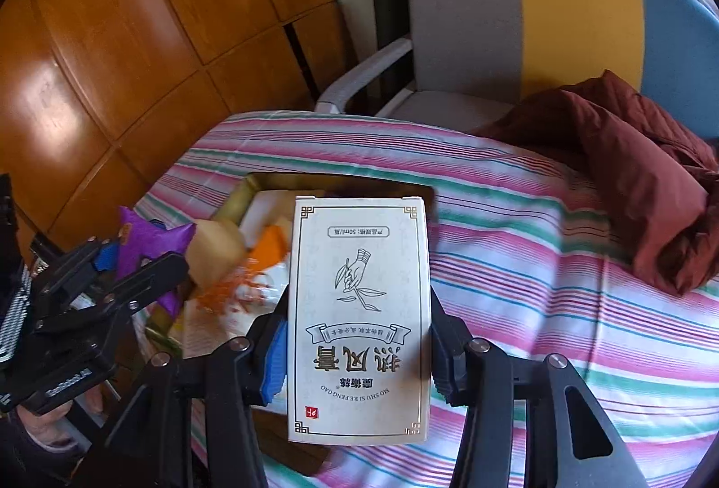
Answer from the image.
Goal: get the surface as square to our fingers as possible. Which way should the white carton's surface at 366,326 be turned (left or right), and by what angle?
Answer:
Turn it 1° right.
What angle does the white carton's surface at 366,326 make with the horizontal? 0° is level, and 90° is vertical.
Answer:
26°.
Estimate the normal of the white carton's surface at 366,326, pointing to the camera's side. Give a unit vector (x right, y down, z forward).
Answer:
x=-0.01, y=-0.23, z=-0.97
